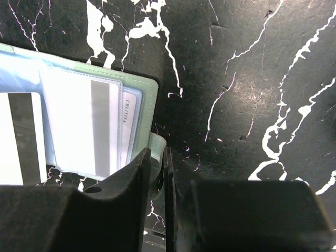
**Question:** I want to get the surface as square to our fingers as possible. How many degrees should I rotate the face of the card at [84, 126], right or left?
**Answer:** turn it 11° right

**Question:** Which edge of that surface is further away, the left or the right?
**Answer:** left

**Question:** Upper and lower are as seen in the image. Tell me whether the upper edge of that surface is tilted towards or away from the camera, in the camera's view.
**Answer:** towards

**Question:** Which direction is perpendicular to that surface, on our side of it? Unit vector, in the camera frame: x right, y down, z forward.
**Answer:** [-0.16, 0.49, -0.86]

